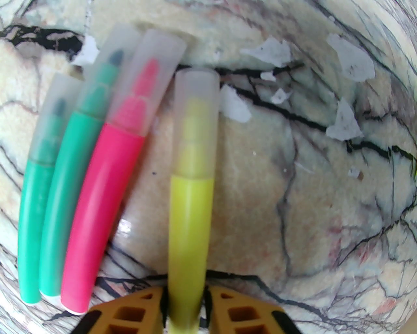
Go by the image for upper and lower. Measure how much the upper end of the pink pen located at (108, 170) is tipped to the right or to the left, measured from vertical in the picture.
Right by 19 deg.
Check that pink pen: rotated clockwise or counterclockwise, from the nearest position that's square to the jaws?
CW.
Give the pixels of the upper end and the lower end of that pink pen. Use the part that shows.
(169, 33) and (74, 313)
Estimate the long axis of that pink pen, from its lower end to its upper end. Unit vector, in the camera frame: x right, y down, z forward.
[0.39, -0.92, -0.05]
